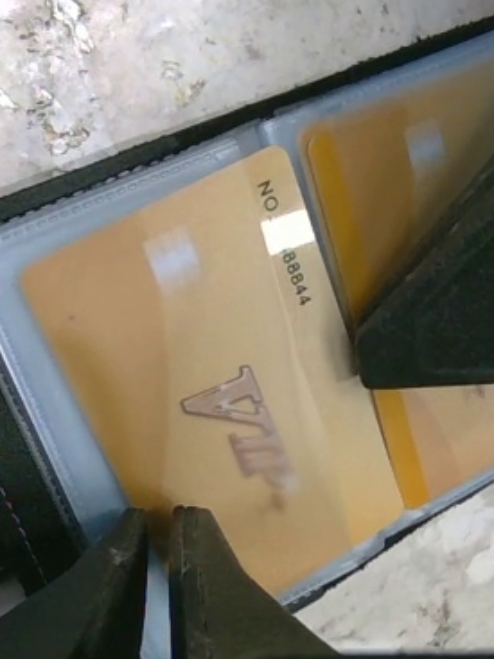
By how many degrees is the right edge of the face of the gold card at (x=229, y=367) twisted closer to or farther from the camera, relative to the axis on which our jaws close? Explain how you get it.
Normal (right, down, forward): (0.46, 0.11, -0.88)
Line between the fingertips: (1.00, 0.00, 0.07)
Result: Farther from the camera by 23 degrees.

